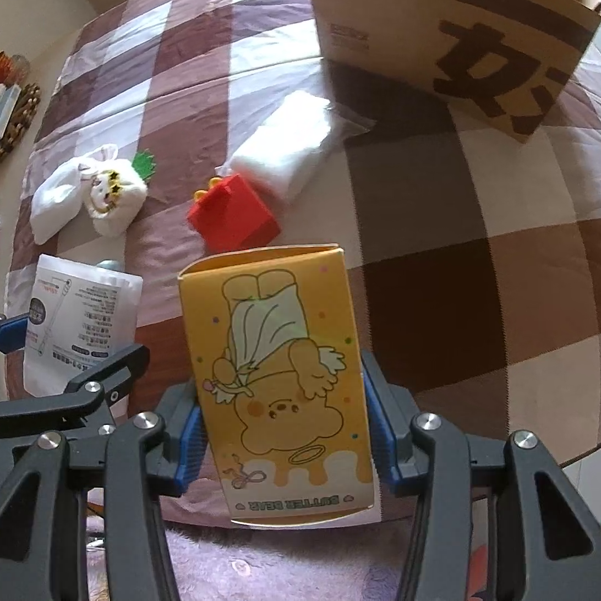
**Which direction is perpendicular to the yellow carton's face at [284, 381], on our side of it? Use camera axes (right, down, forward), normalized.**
[0.01, 0.03, -1.00]

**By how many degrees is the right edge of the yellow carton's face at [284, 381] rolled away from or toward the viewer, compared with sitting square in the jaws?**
toward the viewer by 2 deg

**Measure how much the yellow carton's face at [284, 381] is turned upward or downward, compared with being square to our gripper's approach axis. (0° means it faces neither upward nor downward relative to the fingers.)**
upward by 19 deg

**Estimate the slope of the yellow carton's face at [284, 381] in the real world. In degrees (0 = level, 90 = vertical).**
13 deg

